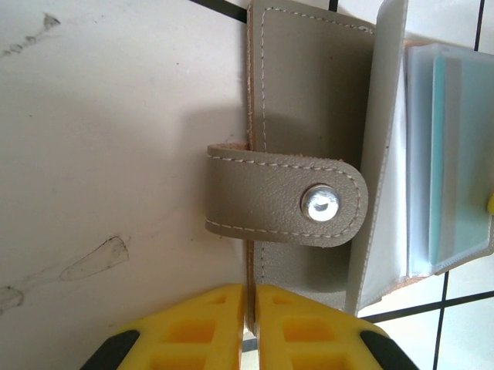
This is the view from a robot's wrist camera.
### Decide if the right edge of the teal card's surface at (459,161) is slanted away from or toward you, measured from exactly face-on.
away

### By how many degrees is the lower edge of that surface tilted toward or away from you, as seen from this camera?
away by 5 deg

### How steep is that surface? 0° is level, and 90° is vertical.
0 deg

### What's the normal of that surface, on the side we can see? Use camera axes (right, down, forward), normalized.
[0.51, 0.08, -0.86]

